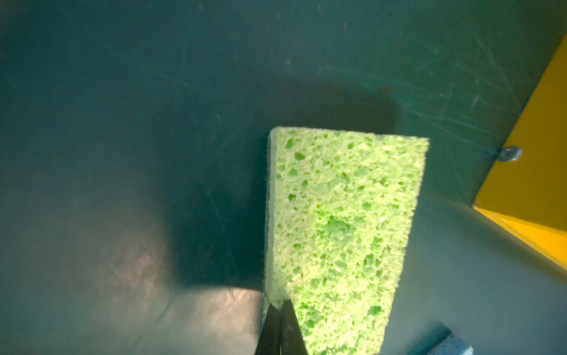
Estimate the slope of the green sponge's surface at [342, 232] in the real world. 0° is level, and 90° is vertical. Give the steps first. Normal (right, down, forward): [0.22, 0.12, -0.97]
Up: [0.32, 0.20, -0.93]
Result: 8°
